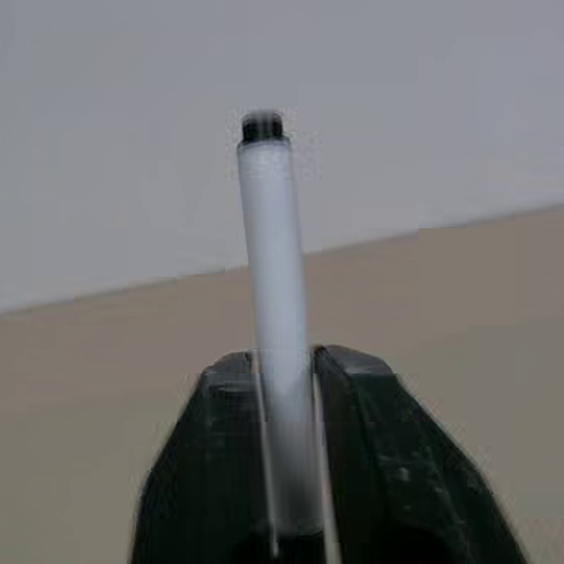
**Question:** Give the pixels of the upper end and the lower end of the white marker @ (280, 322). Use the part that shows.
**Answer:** (259, 113) and (301, 536)

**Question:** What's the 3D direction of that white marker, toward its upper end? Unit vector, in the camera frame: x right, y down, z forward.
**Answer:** (-0.10, -0.99, 0.05)

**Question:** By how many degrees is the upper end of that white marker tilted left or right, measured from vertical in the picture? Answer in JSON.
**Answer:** {"direction": "left", "degrees": 6}

